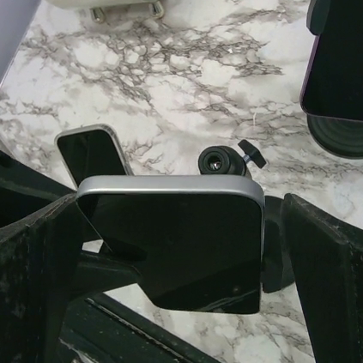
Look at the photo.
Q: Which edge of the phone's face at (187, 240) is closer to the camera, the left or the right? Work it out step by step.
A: Normal (right, down, forward): [-0.11, 0.78, -0.62]
Result: right
